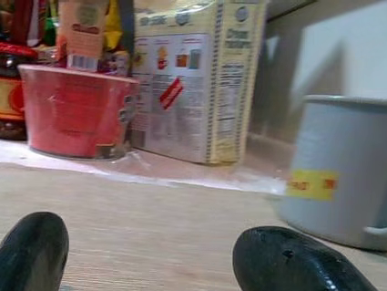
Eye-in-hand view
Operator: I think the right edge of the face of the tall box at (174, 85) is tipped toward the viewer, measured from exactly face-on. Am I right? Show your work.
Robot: Normal (right, down, forward): x=-0.63, y=0.13, z=-0.77
Result: Yes.
